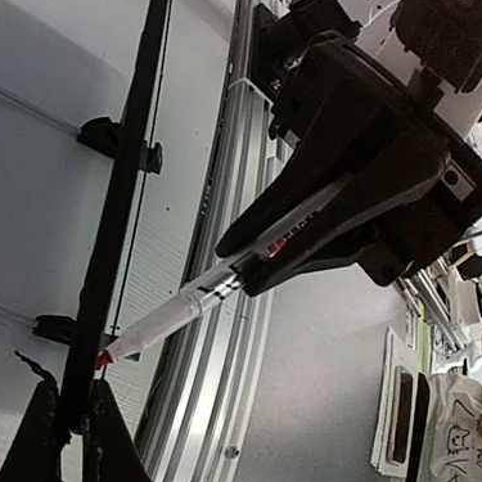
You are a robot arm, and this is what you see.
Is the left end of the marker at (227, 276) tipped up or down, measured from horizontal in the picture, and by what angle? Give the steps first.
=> Ends: left (96, 367); right (348, 173)
Result: down by 38°
